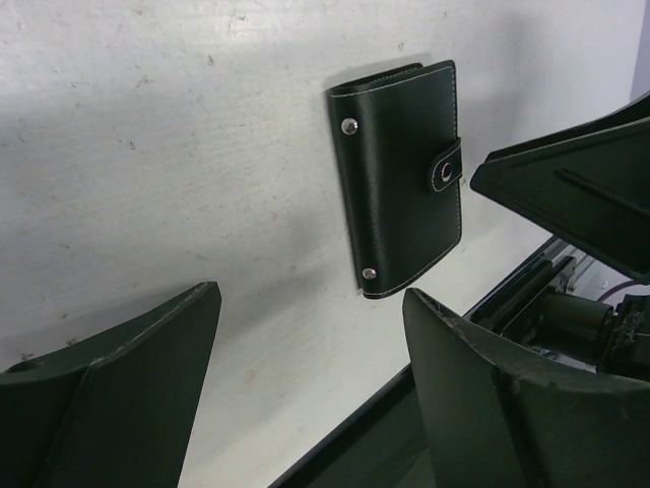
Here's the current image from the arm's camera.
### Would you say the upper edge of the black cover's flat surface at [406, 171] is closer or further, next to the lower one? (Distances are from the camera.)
closer

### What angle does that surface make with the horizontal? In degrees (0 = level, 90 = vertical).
4 degrees

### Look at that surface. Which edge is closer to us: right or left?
left

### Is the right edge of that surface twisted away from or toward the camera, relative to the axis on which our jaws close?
away

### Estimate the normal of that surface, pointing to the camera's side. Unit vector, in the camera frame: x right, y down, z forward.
(0.64, 0.24, -0.73)

